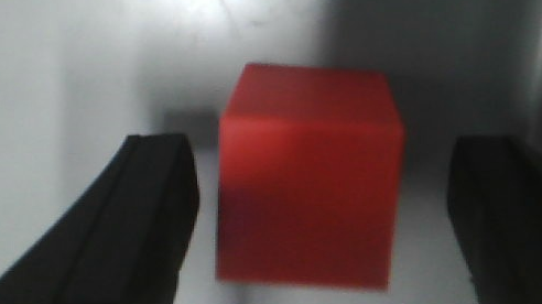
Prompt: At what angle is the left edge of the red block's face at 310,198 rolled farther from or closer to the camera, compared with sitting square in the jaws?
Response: 0 degrees.

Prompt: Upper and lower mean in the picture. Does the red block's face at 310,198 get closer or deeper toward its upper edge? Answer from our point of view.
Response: Closer.

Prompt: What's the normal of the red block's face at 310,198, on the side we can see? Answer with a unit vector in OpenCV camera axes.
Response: x=-0.05, y=0.38, z=-0.92

